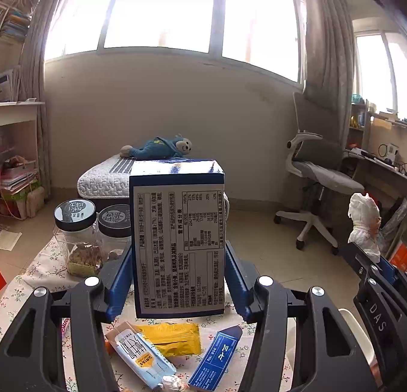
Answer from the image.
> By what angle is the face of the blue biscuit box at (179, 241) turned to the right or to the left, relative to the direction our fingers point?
To the right by 1 deg
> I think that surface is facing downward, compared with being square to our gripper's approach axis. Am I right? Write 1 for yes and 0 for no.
0
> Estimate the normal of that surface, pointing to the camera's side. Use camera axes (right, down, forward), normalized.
(0.17, -0.10, -0.98)
